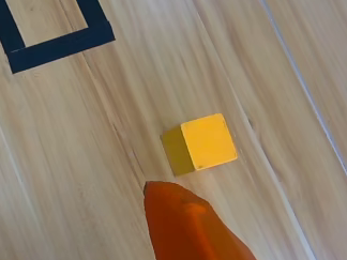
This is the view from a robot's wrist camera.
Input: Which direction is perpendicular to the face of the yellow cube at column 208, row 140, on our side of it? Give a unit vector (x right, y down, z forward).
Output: x=0.41, y=-0.22, z=-0.89
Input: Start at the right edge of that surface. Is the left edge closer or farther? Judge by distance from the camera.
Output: closer
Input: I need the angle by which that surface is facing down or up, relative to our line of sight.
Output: up by 13 degrees
